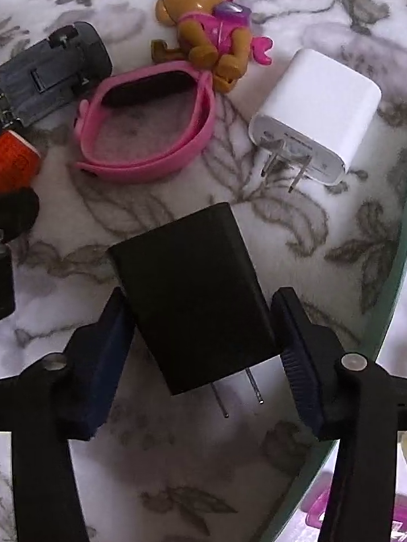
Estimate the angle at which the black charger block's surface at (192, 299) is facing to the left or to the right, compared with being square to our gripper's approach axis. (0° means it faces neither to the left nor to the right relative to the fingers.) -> Left by 1°.
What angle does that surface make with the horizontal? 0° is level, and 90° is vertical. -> 9°.
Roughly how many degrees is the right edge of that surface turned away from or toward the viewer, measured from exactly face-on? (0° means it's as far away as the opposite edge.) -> Toward by 2°.
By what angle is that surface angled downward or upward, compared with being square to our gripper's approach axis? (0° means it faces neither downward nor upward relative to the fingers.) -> Up by 26°.
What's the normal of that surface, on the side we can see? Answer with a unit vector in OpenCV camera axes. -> [-0.01, -0.01, -1.00]
